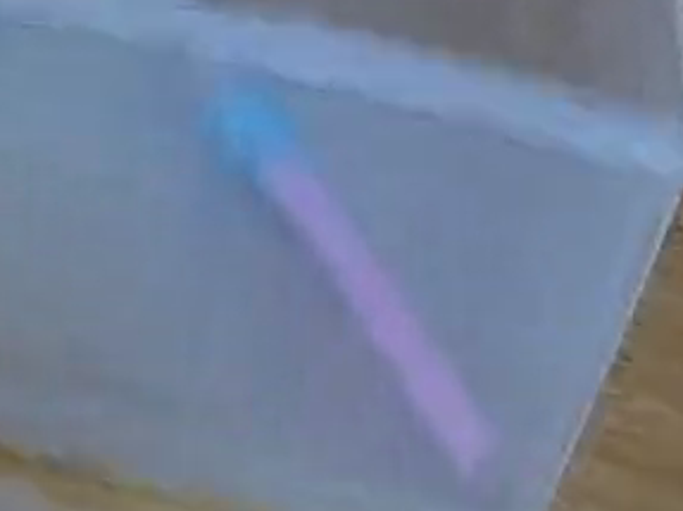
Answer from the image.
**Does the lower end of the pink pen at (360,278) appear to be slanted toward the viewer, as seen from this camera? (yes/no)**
no

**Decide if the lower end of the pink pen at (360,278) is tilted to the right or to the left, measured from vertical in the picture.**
right

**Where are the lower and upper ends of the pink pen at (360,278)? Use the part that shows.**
(486,469) and (225,93)

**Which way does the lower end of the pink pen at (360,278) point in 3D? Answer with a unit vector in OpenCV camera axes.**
[0.52, 0.74, 0.44]

